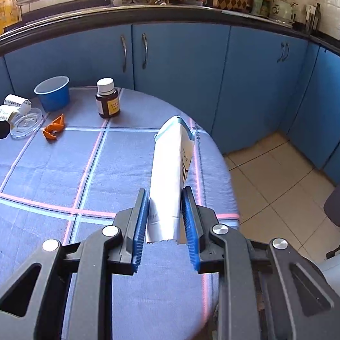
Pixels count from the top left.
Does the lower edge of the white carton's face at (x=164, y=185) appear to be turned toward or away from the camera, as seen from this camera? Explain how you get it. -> Normal (right, down, forward): (-0.46, -0.50, -0.73)
Result: Toward.
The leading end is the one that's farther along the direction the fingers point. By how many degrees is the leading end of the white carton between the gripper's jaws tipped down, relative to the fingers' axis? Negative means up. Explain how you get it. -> Ends: upper (x=178, y=116); lower (x=158, y=244)
Axis, lower to upper (right, down, forward): (0.13, -0.84, 0.52)
Fingers: (-0.03, -0.38, 0.92)
Result: -36
